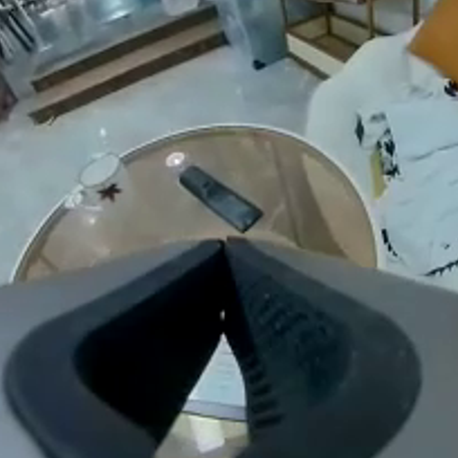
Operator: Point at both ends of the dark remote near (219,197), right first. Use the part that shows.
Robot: (256,223) and (182,171)
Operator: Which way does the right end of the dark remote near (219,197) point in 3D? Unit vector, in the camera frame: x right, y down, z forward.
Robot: (0.66, 0.50, -0.55)
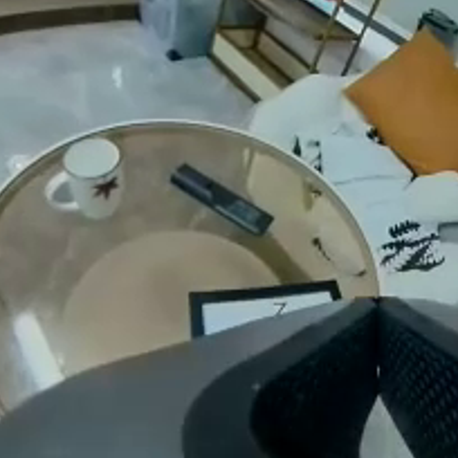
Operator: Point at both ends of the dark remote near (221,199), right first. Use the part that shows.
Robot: (267,228) and (175,169)
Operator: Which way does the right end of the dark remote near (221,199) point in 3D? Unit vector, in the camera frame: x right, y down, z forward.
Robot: (0.83, 0.53, -0.20)
